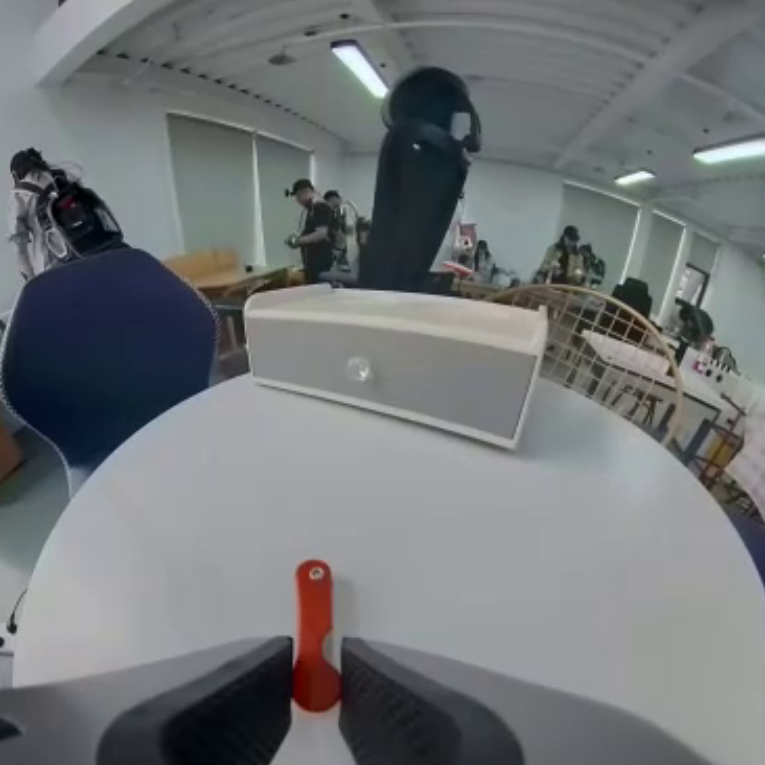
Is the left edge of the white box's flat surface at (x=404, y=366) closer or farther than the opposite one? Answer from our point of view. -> farther
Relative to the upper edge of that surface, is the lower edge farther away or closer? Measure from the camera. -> farther away
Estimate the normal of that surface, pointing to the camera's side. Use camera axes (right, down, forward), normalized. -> (-0.43, 0.29, -0.86)
